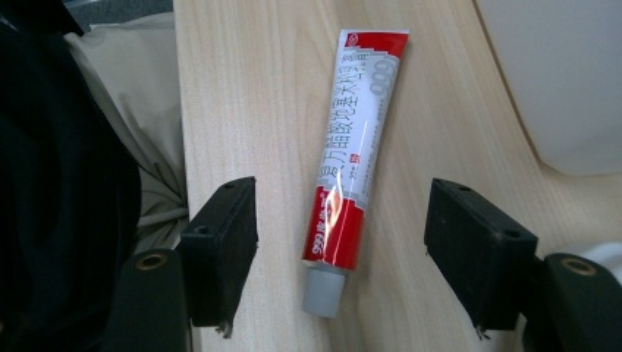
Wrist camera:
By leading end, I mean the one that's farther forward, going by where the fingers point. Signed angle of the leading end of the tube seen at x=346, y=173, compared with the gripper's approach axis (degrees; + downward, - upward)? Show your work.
Ends: upper x=374, y=26; lower x=318, y=315
Axis, lower to upper (right, down, forward): x=0.21, y=-0.92, z=0.32
Fingers: x=-0.01, y=-0.31, z=0.95
Result: -53
